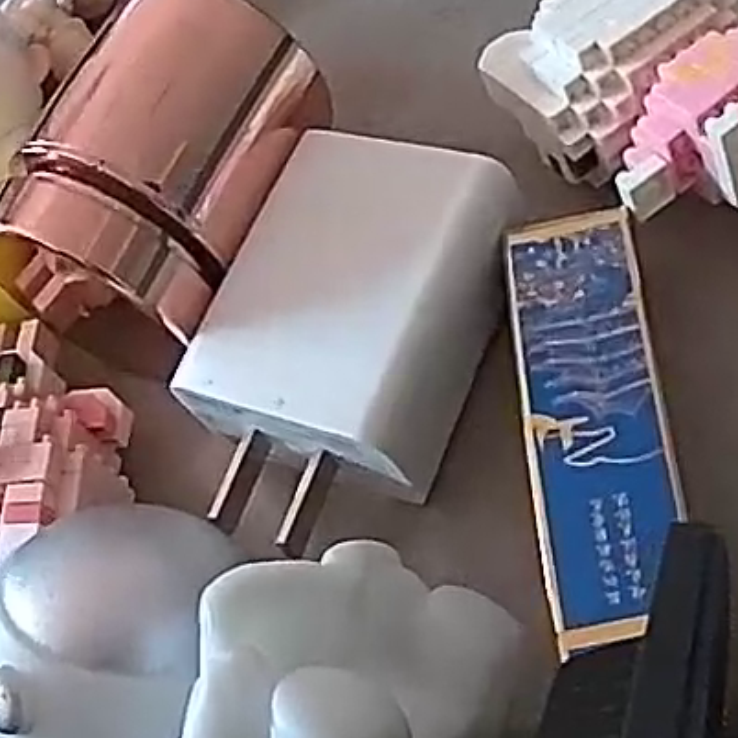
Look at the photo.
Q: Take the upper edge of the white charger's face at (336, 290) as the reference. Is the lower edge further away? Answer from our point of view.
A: No.
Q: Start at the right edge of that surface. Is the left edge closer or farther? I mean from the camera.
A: Farther.
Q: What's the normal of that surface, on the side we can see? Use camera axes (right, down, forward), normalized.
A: [-0.33, -0.46, -0.82]
